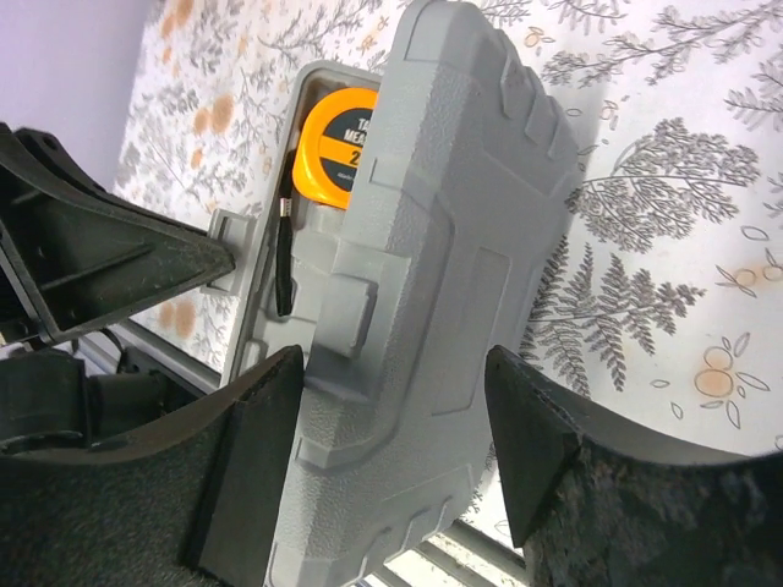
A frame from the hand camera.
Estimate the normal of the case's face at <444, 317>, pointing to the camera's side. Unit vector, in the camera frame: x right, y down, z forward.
(0.79, 0.27, -0.55)

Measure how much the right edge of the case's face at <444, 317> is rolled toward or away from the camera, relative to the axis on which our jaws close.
away by 53 degrees

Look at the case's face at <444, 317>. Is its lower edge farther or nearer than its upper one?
farther

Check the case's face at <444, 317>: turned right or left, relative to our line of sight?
right

